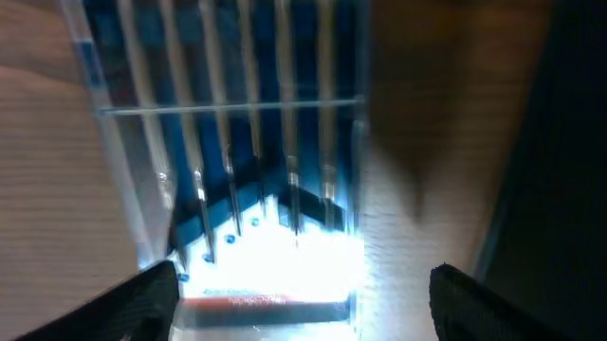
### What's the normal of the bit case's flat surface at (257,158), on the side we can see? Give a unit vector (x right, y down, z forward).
(0.00, 0.38, -0.93)

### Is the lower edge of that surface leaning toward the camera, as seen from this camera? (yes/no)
No

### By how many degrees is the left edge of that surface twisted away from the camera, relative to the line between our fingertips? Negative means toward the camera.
0

